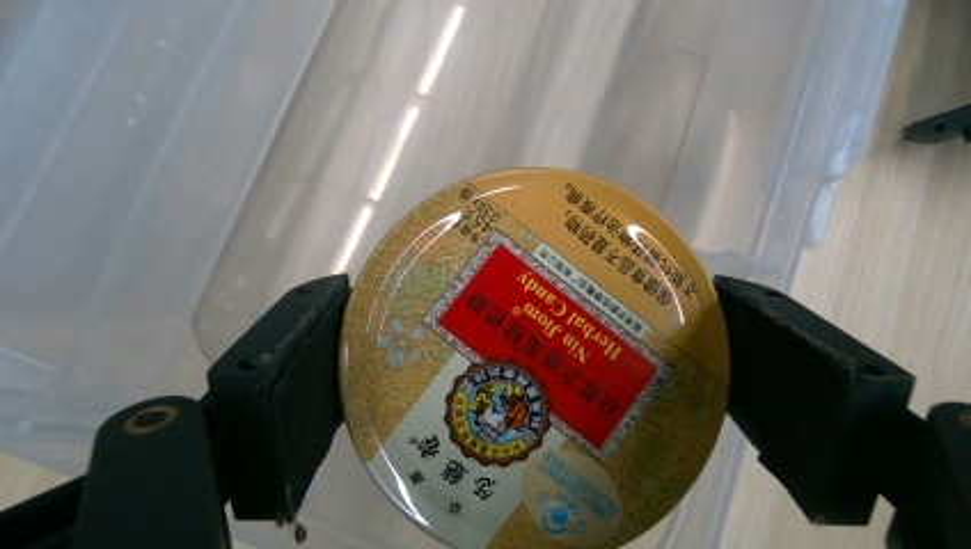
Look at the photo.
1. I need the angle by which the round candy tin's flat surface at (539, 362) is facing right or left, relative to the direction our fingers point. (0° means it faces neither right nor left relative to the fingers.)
Right by 2 degrees.
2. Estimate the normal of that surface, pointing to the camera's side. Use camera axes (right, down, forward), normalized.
[0.04, -0.07, -1.00]
